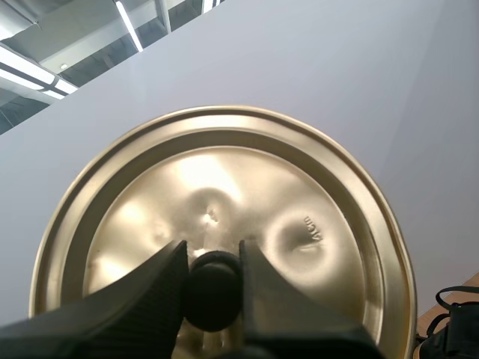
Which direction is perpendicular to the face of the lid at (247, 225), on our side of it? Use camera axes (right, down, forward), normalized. x=-0.09, y=-0.15, z=-0.99
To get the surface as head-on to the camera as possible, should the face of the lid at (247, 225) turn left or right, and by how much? turn it right by 3°
